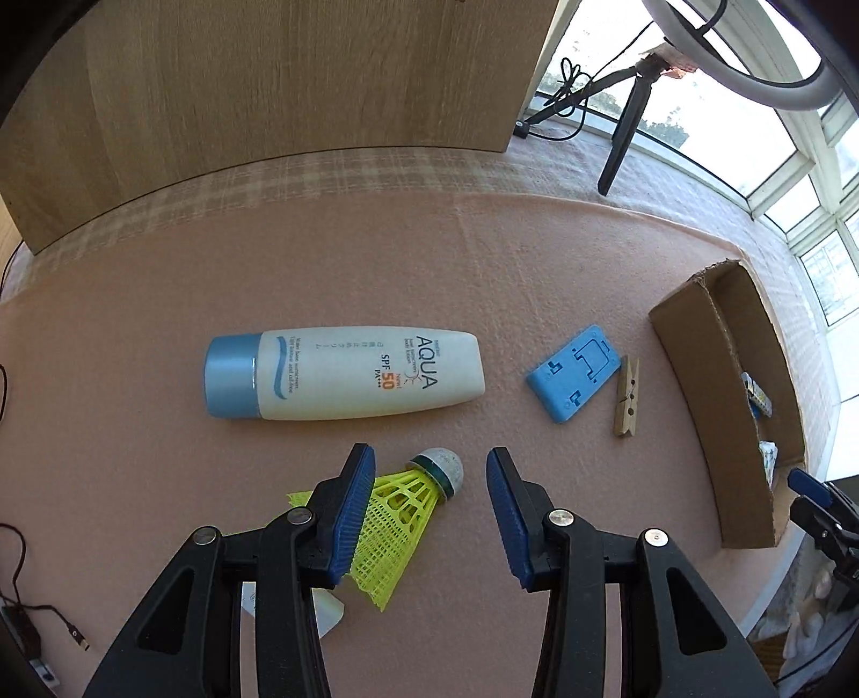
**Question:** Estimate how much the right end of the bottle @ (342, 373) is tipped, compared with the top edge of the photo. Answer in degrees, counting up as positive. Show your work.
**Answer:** Ends: right (483, 367); left (203, 379)
Result: 2

